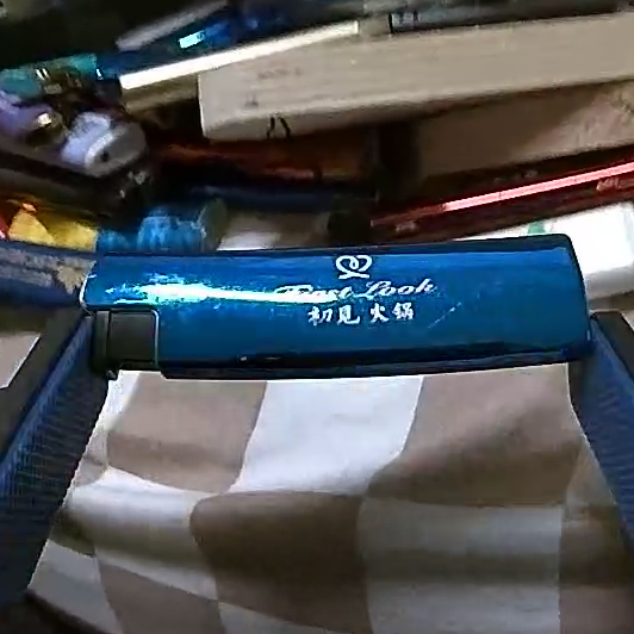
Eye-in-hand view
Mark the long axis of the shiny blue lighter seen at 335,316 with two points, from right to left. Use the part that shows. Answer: 588,301 and 81,315
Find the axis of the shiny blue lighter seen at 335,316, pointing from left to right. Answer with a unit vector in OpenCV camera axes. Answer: (1.00, -0.02, 0.00)
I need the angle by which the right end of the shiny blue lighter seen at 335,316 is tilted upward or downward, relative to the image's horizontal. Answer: Up by 2°.
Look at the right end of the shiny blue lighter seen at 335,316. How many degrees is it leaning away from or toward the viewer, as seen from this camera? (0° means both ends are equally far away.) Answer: Away by 1°.
